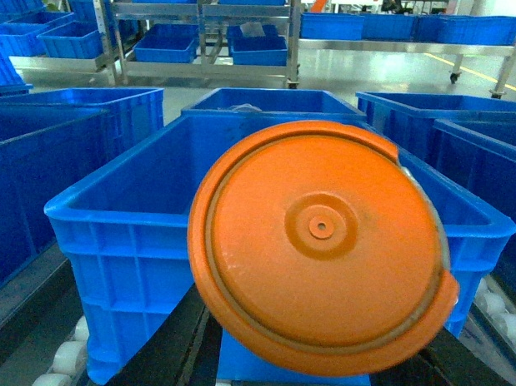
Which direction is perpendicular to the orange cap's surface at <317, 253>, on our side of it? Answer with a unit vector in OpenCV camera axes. [0.00, -0.14, -0.99]
